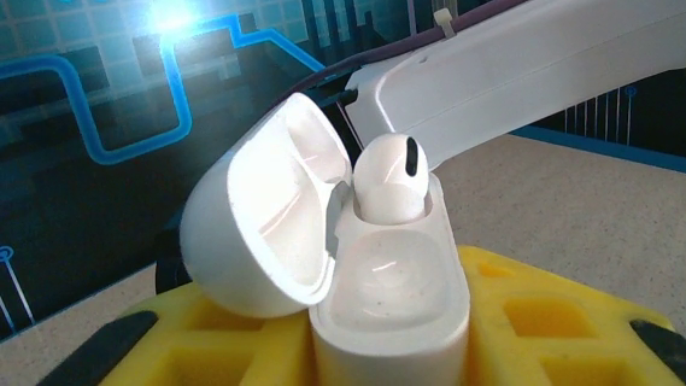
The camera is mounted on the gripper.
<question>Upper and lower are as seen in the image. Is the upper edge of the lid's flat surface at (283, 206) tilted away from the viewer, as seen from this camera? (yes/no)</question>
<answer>Yes.</answer>
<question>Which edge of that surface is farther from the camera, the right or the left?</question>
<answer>Right.</answer>
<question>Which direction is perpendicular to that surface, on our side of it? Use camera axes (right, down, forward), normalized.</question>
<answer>[0.86, -0.41, -0.29]</answer>
